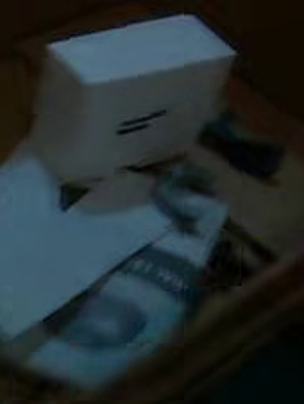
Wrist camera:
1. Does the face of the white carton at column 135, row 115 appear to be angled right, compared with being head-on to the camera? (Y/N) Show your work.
Normal (right, down, forward): (0.58, 0.60, -0.55)
Result: Y
